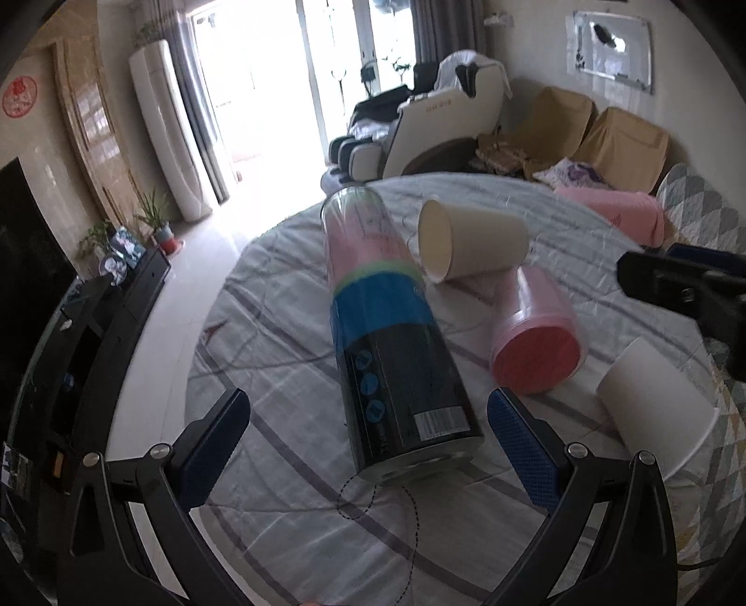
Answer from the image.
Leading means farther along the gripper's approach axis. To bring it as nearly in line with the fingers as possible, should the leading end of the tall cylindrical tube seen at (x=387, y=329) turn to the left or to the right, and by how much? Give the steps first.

Ends: upper (x=351, y=184); lower (x=420, y=474)
Axis, lower to upper (right, down, forward): (-0.16, -0.72, 0.67)
Fingers: (-0.03, -0.25, 0.97)
Result: Turn it 9 deg right

